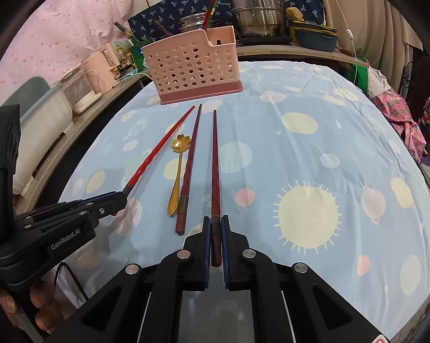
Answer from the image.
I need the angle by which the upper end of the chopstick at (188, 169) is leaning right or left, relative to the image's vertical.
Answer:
Right by 9°.
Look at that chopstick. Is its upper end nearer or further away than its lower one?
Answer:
Further away.
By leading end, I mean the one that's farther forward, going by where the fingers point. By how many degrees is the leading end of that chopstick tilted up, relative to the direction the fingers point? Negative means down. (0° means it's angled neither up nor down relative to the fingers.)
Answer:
37
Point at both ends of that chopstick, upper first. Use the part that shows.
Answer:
(201, 104) and (179, 235)
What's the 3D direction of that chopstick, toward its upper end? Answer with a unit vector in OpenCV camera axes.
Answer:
[0.02, -0.75, 0.66]
